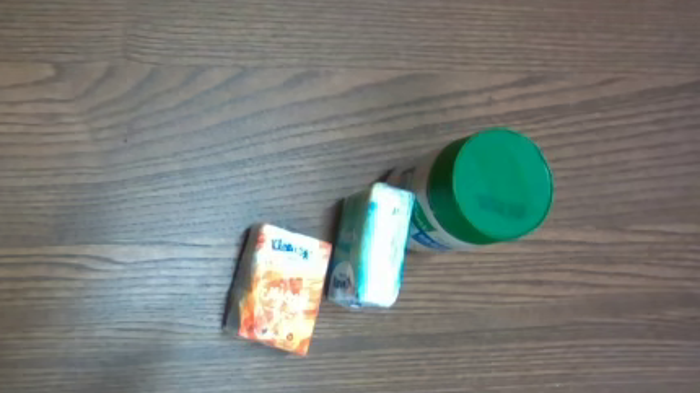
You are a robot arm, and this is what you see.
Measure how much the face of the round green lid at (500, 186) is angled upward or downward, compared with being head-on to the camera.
14 degrees up.
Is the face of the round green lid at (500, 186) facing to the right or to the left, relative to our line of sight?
Right.
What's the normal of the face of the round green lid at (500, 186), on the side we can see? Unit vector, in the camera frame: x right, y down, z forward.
(0.45, -0.18, -0.87)
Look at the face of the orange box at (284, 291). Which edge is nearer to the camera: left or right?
Left.
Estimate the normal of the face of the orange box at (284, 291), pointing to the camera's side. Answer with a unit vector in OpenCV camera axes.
(0.49, -0.17, -0.86)
